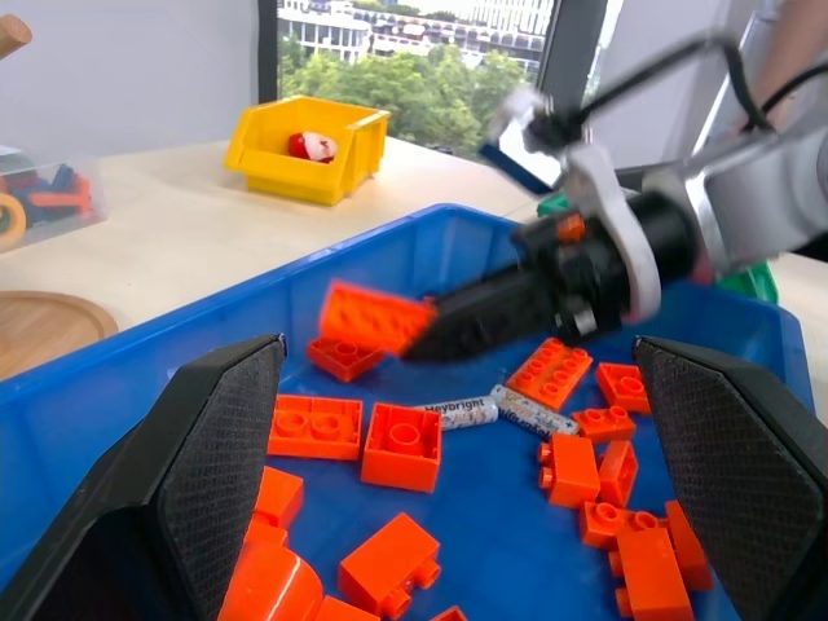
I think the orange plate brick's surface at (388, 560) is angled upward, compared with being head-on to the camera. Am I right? yes
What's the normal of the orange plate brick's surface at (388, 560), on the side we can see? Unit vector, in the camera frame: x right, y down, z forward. x=0.14, y=-0.85, z=-0.51
